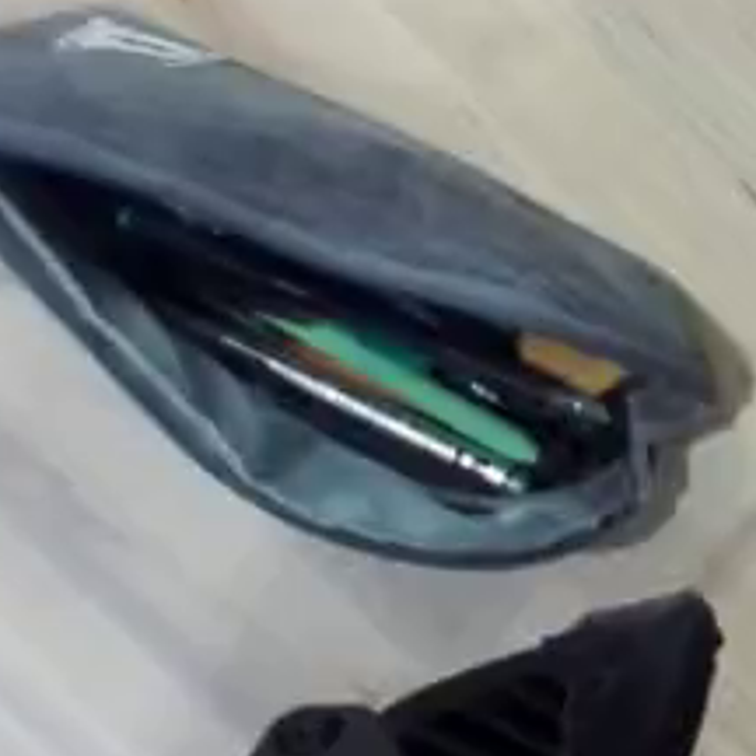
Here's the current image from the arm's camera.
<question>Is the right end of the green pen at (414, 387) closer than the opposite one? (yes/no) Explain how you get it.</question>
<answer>Ends: right (538, 461); left (279, 307)
Axis, left to right (right, down, forward): x=0.83, y=0.52, z=-0.21
Result: yes</answer>
